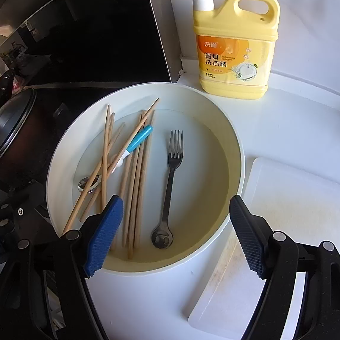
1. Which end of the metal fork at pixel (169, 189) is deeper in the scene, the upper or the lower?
the upper end
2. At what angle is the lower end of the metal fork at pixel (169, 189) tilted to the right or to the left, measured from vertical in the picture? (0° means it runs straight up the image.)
to the left by 9°
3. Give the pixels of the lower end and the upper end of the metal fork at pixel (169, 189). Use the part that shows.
(159, 248) and (179, 130)
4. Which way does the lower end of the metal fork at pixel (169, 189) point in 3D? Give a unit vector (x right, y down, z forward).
x=-0.16, y=0.91, z=-0.37
